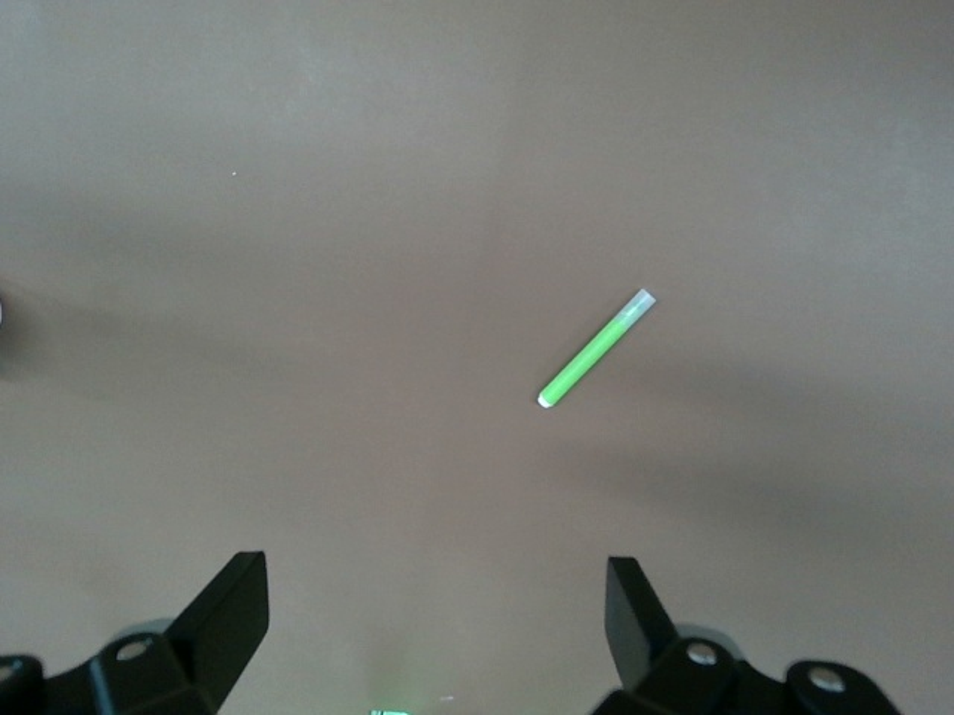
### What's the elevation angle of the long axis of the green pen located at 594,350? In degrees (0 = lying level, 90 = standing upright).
2°

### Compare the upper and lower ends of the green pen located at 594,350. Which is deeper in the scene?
Lower

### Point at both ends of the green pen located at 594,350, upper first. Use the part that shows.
649,293 and 541,405

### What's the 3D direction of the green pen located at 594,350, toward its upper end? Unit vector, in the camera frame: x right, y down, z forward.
(0.63, -0.71, -0.31)

